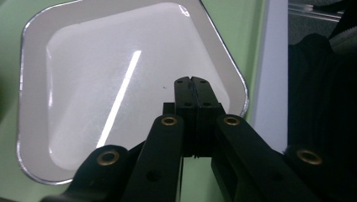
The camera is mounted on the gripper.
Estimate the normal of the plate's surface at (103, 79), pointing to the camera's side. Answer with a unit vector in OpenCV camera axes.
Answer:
[-0.02, -0.40, -0.91]
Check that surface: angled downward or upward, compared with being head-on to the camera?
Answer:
Upward
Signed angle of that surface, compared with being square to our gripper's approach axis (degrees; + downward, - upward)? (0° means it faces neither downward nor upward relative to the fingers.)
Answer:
-41
